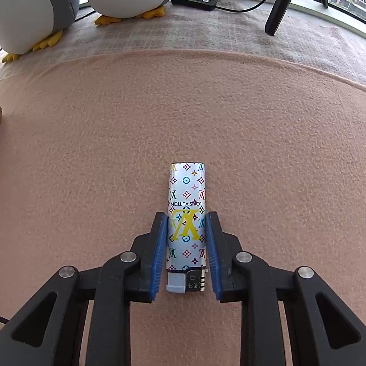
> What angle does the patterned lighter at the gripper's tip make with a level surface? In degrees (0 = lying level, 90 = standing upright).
2 degrees
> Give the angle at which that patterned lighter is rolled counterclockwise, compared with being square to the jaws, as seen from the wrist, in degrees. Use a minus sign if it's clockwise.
1
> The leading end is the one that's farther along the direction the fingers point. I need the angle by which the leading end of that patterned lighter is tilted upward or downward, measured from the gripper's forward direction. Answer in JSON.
{"direction": "up", "degrees": 52}
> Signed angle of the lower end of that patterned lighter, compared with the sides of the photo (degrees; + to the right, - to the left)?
1
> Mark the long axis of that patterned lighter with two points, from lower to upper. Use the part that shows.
column 188, row 293 and column 186, row 162
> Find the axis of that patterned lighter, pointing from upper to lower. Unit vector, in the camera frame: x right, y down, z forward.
x=0.01, y=0.95, z=-0.32
